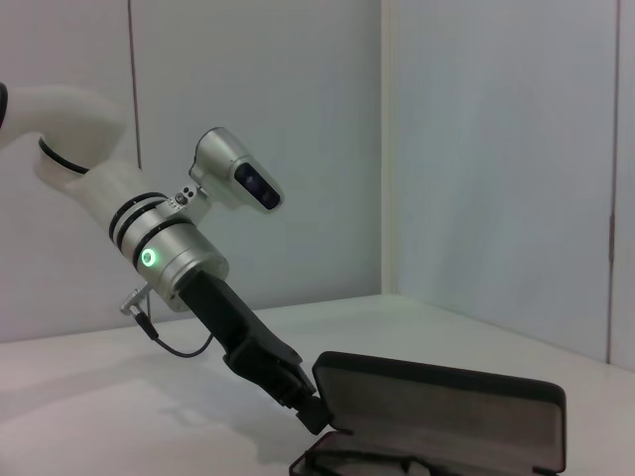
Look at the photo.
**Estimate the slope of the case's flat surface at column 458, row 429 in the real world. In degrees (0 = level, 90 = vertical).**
64°

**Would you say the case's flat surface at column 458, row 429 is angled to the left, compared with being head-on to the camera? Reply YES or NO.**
YES

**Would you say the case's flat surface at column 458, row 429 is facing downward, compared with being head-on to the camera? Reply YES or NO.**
YES

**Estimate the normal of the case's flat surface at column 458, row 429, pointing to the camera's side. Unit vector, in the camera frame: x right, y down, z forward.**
[-0.45, 0.54, -0.71]

